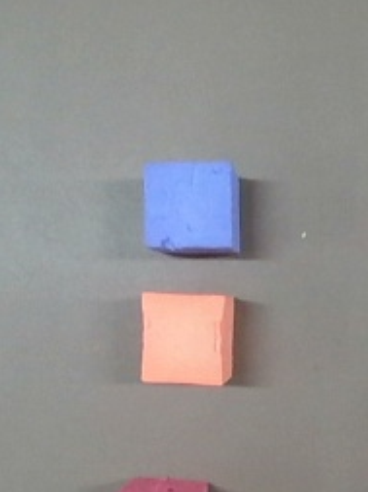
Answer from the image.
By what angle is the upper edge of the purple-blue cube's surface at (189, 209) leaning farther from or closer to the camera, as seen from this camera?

farther by 5 degrees

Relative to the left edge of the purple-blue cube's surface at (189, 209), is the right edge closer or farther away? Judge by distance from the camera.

closer

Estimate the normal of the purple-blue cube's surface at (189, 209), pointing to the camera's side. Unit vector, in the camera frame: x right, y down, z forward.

x=-0.17, y=-0.03, z=-0.98

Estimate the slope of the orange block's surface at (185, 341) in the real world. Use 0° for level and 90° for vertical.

0 degrees

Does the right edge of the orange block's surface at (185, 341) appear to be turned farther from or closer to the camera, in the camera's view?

closer

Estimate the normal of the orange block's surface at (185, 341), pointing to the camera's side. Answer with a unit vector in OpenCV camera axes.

x=-0.17, y=-0.07, z=-0.98

